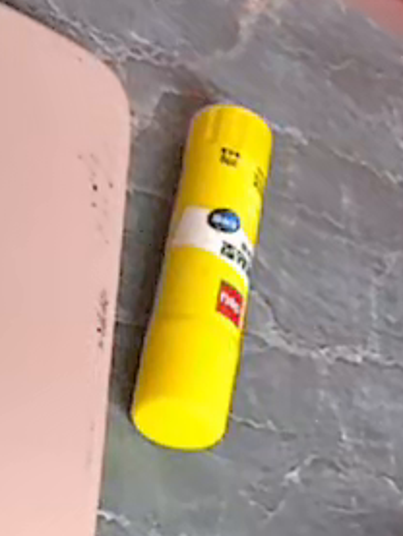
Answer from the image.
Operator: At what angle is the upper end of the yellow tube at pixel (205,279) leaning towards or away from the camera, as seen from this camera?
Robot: Away by 34 degrees.
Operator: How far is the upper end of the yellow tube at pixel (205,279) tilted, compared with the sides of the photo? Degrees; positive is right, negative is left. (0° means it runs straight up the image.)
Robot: 10
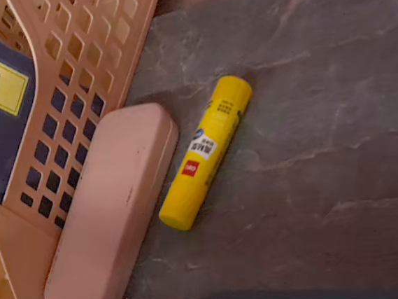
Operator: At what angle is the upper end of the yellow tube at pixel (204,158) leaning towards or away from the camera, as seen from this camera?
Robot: Away by 21 degrees.
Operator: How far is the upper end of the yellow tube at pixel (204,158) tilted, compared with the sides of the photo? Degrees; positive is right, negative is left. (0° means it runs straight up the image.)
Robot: 25
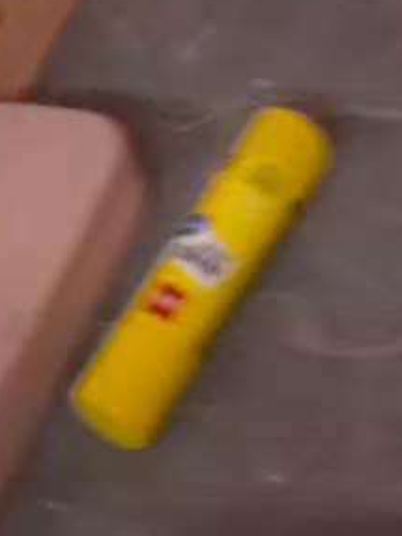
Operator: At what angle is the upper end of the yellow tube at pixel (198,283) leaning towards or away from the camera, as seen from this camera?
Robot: Away by 21 degrees.
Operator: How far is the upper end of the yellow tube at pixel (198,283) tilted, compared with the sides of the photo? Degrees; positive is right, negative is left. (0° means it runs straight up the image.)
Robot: 34
